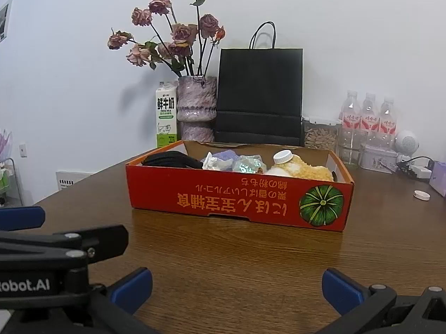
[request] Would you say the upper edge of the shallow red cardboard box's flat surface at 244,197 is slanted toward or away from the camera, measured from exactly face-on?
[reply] Toward
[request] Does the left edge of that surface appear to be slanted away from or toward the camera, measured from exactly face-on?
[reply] Away
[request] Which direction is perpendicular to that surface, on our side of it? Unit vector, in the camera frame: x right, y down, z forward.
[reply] [-0.26, 0.30, -0.92]
